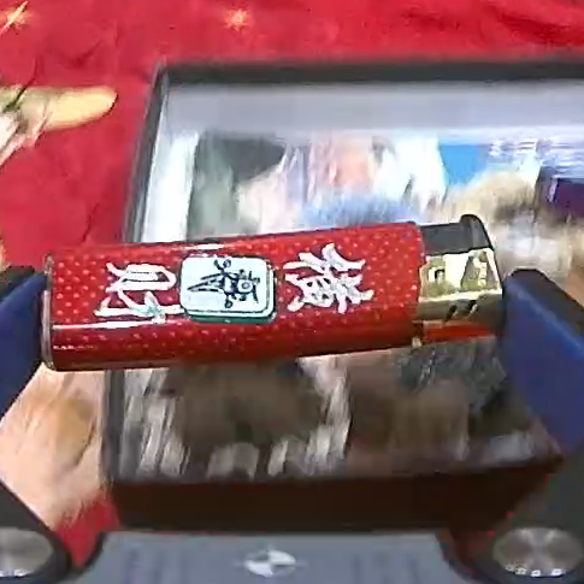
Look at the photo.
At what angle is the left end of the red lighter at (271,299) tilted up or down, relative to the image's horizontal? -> Down by 4 degrees.
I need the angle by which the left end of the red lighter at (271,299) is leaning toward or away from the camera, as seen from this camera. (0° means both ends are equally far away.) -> Toward the camera by 5 degrees.
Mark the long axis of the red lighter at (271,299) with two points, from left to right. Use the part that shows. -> (42,311) and (499,277)
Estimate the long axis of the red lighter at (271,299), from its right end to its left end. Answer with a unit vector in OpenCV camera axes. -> (-0.99, 0.08, -0.11)
